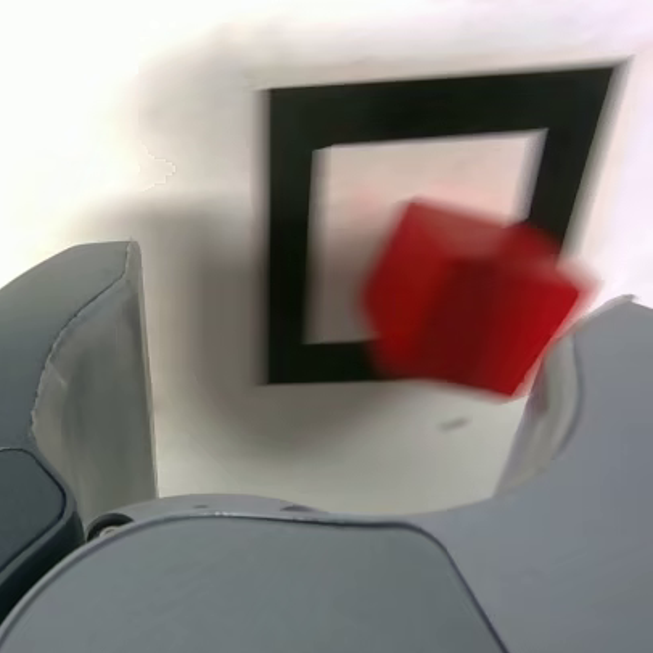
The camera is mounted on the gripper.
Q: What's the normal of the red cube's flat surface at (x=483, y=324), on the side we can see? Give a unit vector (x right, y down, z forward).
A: [0.09, 0.49, -0.86]
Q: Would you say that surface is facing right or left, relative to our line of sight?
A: Right
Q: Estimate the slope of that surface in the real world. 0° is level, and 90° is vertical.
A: 6 degrees
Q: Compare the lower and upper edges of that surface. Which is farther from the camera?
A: The lower edge
